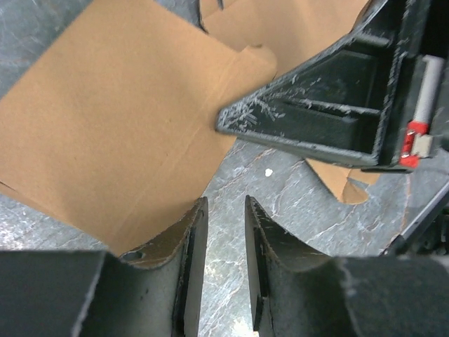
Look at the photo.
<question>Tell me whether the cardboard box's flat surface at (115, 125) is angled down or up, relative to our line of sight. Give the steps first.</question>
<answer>Normal (right, down, forward): x=0.25, y=-0.22, z=-0.95
Result: Up</answer>
